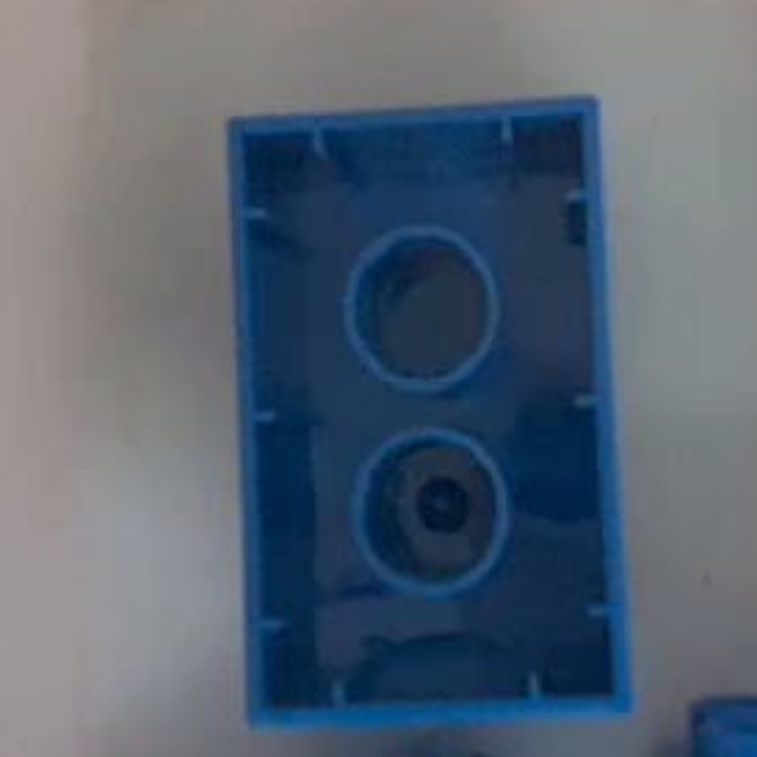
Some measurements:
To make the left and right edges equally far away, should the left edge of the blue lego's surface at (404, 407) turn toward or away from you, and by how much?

turn it 7° toward me

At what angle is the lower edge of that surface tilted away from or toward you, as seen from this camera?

0°

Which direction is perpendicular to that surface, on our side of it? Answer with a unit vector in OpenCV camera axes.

x=-0.14, y=-0.01, z=-0.99

